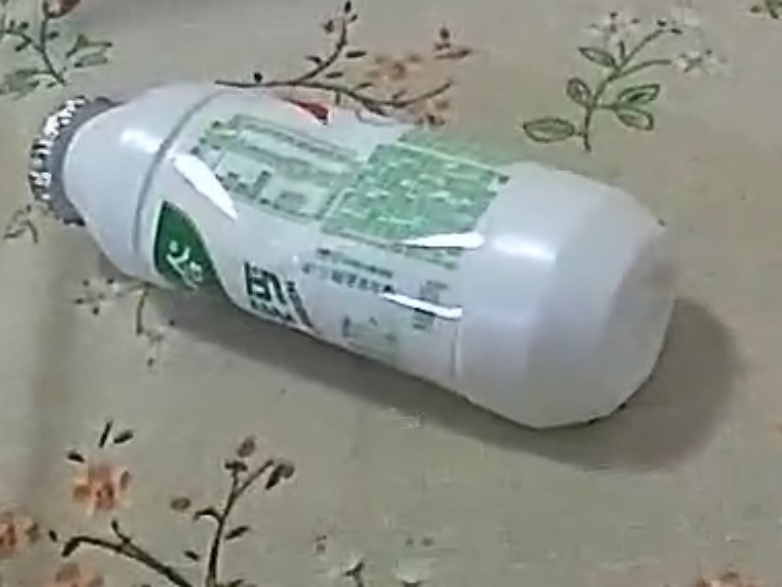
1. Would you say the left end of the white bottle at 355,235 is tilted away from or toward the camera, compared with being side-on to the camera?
away
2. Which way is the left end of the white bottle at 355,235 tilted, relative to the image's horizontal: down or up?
up
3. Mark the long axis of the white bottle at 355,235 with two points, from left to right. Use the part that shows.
39,142 and 664,352
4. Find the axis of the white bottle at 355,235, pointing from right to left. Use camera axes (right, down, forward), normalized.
(-0.83, -0.31, 0.46)
